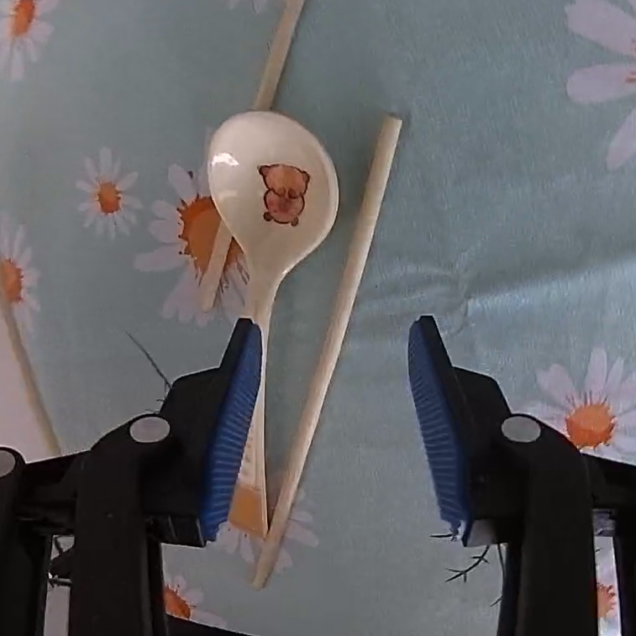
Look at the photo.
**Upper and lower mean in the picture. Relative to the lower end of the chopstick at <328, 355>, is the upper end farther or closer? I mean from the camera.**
Closer

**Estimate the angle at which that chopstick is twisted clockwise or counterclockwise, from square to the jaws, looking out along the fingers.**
Clockwise by 14 degrees

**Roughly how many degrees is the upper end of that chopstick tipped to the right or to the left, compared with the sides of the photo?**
To the right by 16 degrees

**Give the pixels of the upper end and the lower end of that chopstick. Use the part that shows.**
<394, 116> and <257, 588>

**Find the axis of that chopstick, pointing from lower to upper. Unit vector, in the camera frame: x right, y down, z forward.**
(0.24, -0.90, -0.37)

